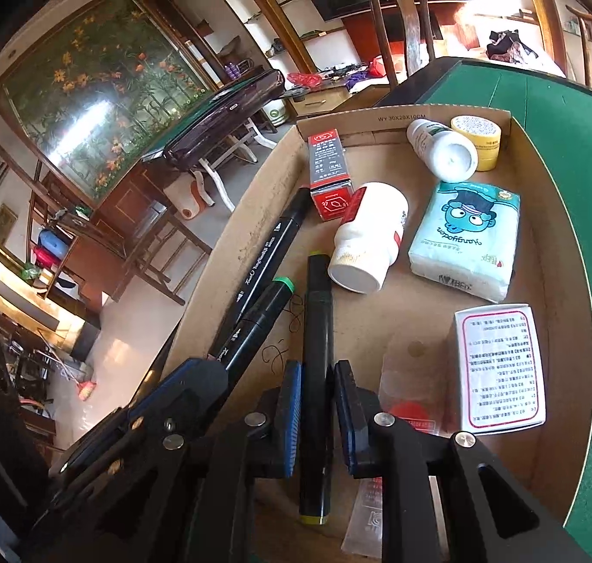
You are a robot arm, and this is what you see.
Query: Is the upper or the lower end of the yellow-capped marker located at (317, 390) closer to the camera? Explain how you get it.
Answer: Ends: upper (320, 254); lower (313, 524)
Axis, lower to upper (right, down, forward): x=0.06, y=-0.82, z=0.57
Result: Lower.
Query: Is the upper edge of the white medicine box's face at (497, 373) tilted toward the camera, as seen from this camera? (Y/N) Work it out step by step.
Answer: Normal (right, down, forward): x=-0.40, y=-0.48, z=-0.78
Result: N
